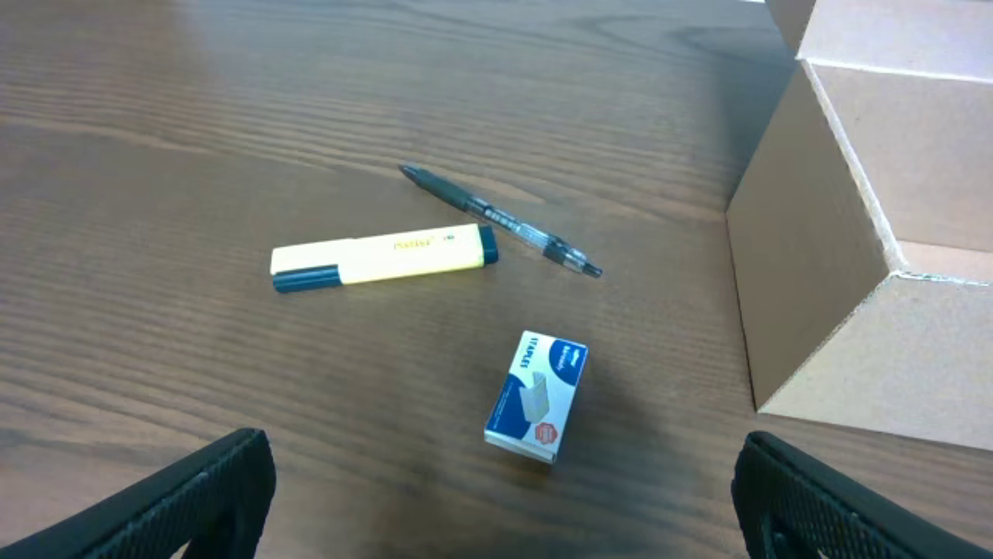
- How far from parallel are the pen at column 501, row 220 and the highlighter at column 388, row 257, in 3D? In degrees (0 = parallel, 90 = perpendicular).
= 48 degrees
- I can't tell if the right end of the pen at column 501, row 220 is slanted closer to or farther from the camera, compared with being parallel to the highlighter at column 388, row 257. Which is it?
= Closer
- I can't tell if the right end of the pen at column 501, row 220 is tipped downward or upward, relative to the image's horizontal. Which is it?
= Down
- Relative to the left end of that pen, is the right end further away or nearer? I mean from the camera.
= Nearer
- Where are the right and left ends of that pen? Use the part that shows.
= column 601, row 273 and column 399, row 166
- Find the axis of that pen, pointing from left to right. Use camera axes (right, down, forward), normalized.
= [0.81, 0.47, -0.36]
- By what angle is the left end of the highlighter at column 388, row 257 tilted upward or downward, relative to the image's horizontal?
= Down by 7 degrees
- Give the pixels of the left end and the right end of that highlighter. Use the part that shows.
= column 271, row 273 and column 496, row 243
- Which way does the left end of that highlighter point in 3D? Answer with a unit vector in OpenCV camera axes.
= [-0.98, 0.14, -0.15]
